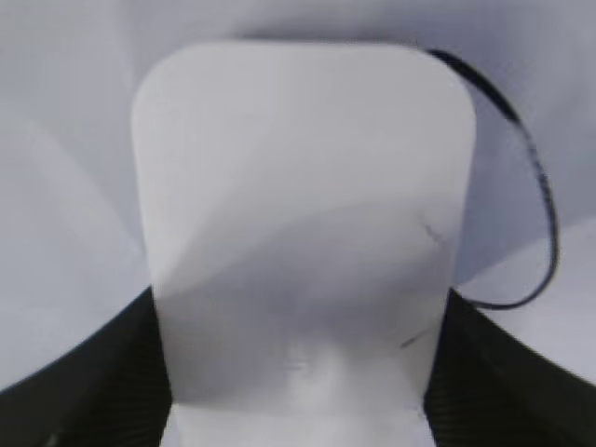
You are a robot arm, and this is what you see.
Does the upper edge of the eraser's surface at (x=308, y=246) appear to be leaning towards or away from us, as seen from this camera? towards
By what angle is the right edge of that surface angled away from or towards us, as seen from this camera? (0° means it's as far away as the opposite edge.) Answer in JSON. {"direction": "towards", "degrees": 1}
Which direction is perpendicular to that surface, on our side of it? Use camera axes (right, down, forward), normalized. (-0.04, 0.39, -0.92)
